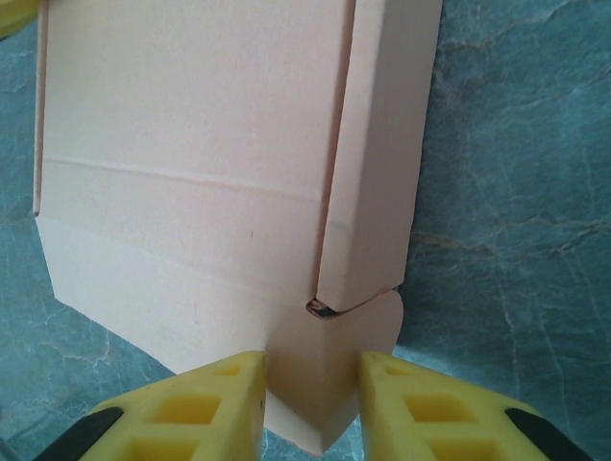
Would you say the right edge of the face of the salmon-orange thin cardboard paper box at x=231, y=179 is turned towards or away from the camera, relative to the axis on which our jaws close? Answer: Towards.
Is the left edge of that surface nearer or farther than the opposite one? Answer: Farther.
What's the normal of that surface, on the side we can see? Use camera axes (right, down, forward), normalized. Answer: [-0.56, 0.05, -0.83]
